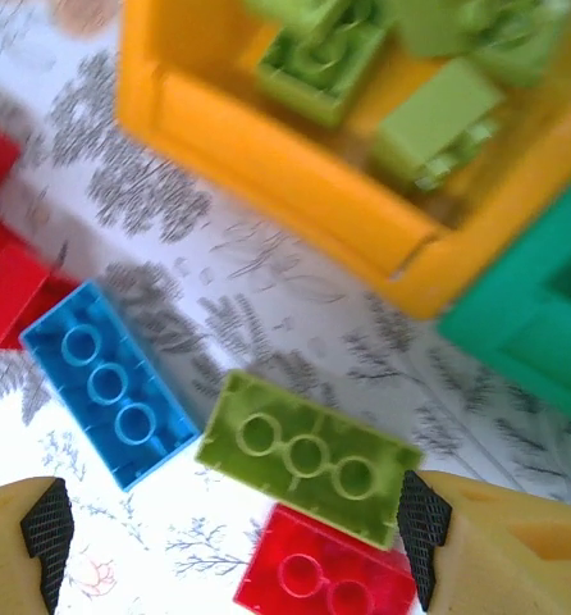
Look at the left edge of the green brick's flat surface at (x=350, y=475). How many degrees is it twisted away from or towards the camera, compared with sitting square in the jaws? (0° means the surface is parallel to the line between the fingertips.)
away by 8°
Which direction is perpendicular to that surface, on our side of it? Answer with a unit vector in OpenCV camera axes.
x=-0.03, y=-0.18, z=-0.98
